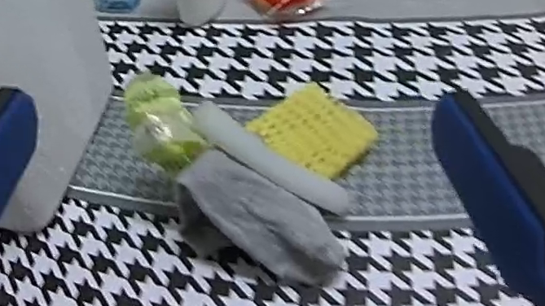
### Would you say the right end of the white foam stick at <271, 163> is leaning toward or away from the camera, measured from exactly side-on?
away

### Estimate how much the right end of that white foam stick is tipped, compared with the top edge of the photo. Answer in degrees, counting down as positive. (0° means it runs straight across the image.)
31

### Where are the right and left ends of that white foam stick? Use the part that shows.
<351, 210> and <192, 113>

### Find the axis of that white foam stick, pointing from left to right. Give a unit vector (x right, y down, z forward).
(0.81, 0.52, 0.26)

